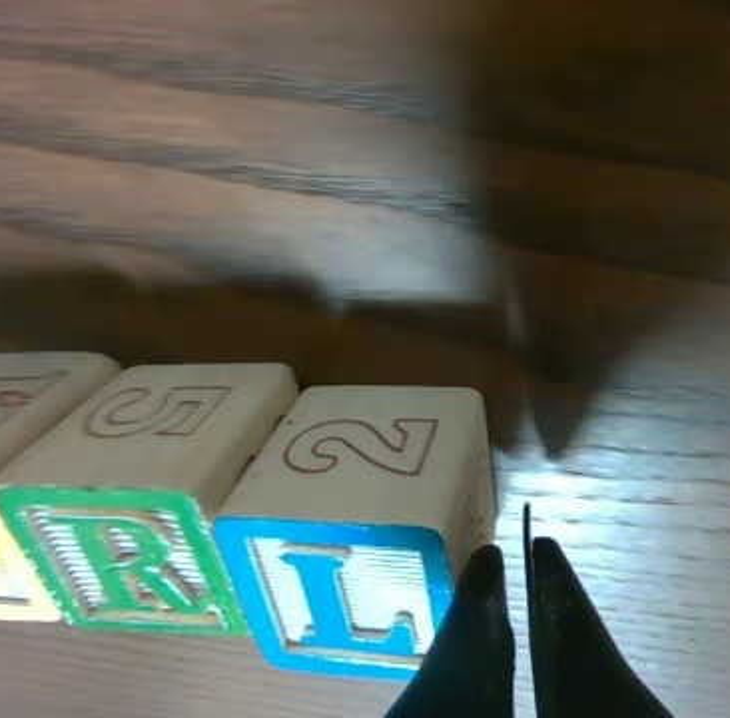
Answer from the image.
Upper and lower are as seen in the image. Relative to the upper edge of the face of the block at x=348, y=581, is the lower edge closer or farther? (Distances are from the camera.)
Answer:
Farther
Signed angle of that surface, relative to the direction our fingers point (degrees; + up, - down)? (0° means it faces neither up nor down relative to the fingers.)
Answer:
-4
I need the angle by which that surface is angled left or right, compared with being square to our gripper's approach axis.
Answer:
Left by 4°
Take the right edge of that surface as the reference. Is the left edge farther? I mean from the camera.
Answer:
Yes
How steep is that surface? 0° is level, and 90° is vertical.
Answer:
3°
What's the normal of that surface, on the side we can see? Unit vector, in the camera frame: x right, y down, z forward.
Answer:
x=-0.25, y=0.48, z=-0.84
